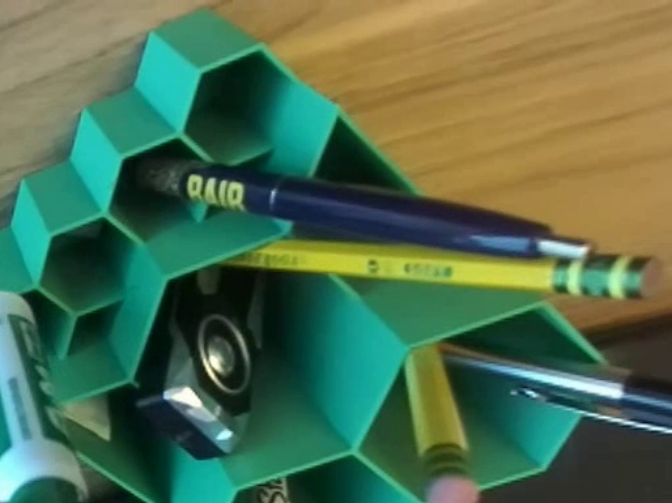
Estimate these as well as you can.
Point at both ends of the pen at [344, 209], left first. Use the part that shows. [136, 168] and [586, 256]
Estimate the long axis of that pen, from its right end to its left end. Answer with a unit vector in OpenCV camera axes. [-0.84, -0.25, 0.48]
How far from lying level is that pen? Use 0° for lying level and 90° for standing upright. 55 deg
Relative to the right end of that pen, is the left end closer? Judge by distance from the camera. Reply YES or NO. NO
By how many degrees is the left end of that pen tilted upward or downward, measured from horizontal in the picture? 11 deg up
